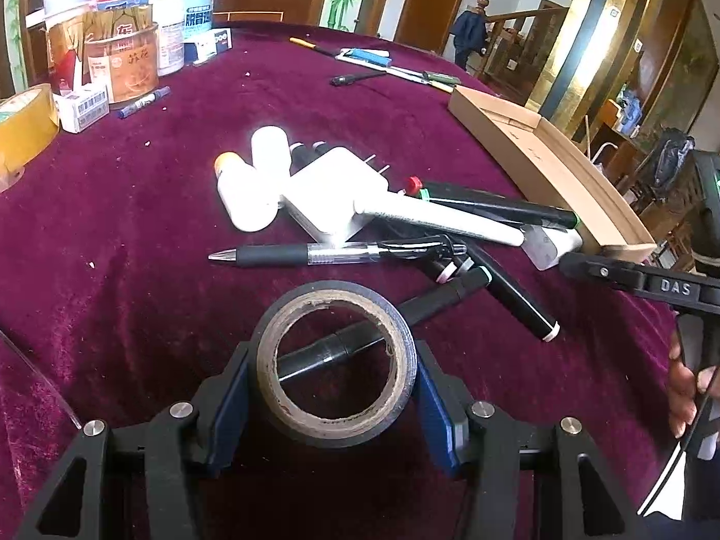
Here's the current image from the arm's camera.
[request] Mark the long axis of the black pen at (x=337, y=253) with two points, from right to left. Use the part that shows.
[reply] (x=466, y=245) and (x=208, y=261)
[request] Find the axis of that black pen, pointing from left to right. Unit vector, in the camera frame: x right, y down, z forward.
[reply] x=0.97, y=-0.07, z=0.22
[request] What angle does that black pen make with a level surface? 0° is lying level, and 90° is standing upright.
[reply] 7 deg.
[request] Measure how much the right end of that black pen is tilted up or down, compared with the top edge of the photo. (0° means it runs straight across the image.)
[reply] 3 deg up.
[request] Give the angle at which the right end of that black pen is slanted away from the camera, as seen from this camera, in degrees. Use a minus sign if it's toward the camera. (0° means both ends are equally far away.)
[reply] 11
